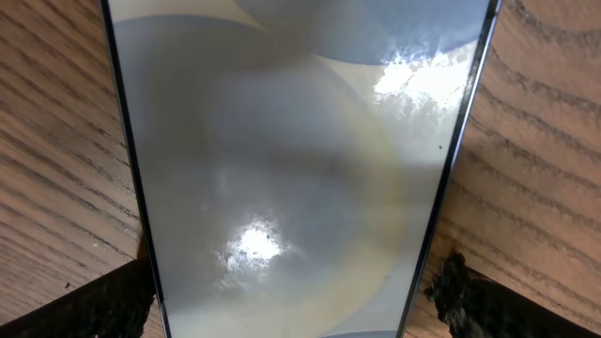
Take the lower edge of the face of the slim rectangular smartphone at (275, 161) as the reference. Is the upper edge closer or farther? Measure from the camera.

Closer

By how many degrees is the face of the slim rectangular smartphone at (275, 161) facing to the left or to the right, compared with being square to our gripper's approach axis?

0°

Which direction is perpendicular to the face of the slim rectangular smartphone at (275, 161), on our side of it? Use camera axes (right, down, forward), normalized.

(0.00, 0.41, -0.91)

